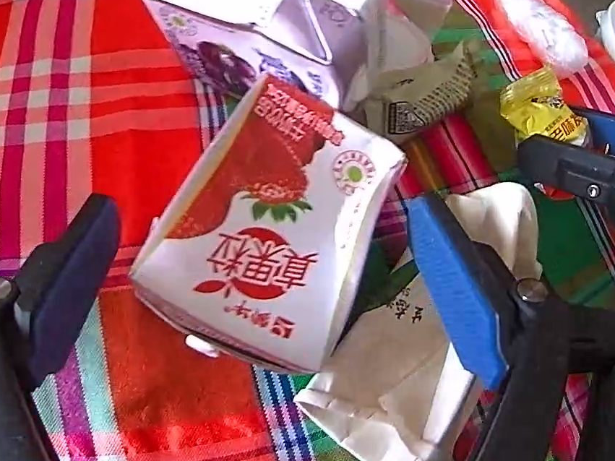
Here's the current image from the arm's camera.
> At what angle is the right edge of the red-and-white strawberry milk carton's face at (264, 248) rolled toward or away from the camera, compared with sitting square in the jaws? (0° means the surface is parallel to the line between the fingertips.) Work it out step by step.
Normal (right, down, forward): [0.34, -0.31, -0.89]
Line between the fingertips: [0.99, -0.02, 0.11]
Result: Away by 14 deg
